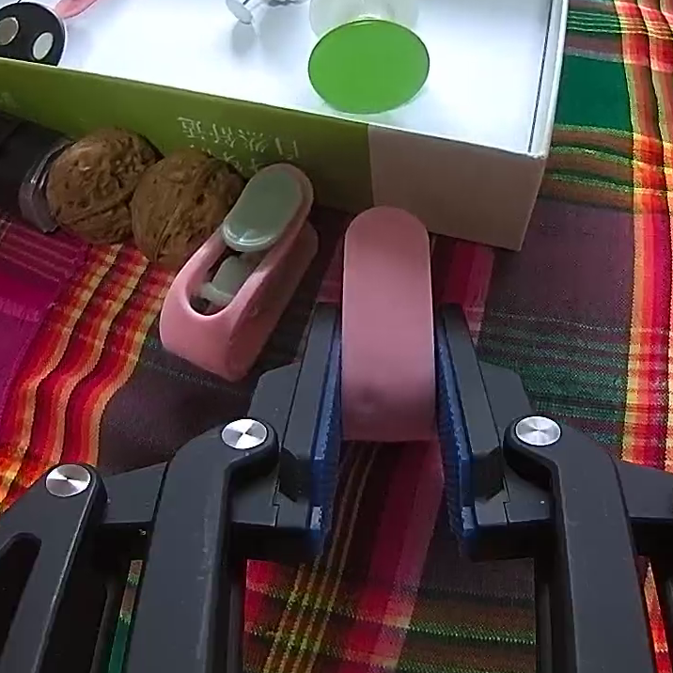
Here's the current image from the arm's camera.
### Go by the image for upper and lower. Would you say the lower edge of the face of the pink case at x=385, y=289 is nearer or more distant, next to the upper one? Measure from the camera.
nearer

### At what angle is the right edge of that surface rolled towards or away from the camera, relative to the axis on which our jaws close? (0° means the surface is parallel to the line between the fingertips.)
away by 1 degree

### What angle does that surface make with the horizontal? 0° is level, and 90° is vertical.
3 degrees

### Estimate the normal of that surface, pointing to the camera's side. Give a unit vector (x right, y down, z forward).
x=-0.05, y=-0.40, z=-0.92

